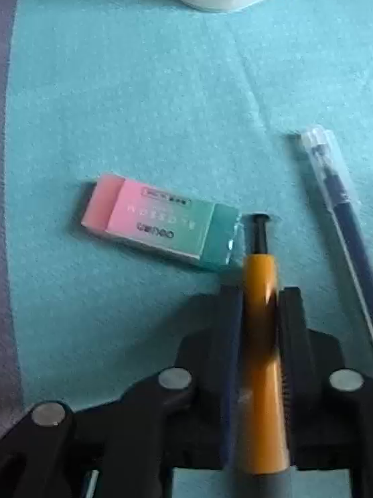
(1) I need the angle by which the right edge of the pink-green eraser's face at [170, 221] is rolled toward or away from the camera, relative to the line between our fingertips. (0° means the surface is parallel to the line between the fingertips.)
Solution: 10 degrees away.
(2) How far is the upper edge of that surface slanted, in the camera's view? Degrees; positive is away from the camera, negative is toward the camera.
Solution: 19
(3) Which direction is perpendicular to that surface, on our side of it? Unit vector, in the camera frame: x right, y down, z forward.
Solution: [0.00, -0.26, -0.97]
